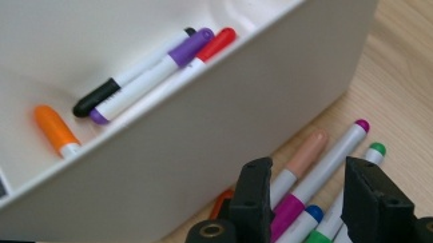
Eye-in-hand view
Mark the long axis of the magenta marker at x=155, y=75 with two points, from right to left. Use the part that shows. x=212, y=32 and x=94, y=120
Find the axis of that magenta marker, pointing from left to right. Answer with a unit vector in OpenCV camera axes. [0.77, -0.64, 0.08]
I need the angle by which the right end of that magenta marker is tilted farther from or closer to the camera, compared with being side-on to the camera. Farther by 2°.
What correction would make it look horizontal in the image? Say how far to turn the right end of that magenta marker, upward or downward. Turn it down by 37°.
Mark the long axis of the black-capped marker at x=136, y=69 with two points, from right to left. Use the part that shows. x=194, y=29 and x=73, y=113
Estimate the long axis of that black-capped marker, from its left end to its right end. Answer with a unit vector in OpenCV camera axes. [0.77, -0.62, 0.12]
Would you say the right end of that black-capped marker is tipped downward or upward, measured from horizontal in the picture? Up.
